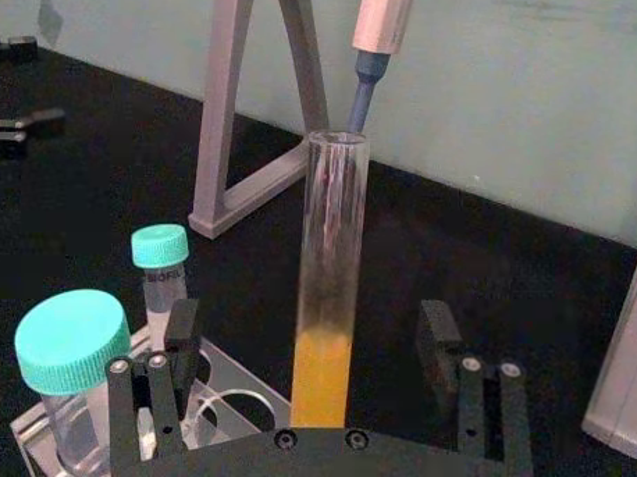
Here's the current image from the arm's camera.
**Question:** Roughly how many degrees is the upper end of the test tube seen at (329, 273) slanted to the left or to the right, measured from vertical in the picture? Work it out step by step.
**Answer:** Ends: upper (344, 132); lower (312, 428)
Result: 6 degrees right

